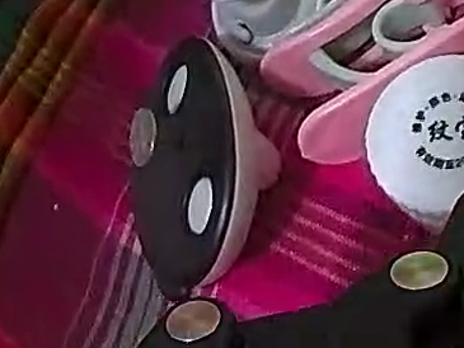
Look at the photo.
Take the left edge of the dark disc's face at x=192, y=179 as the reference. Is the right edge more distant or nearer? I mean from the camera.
nearer
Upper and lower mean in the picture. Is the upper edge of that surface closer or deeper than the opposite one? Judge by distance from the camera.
deeper
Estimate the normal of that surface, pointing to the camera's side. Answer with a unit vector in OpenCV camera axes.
[-0.81, -0.18, -0.56]
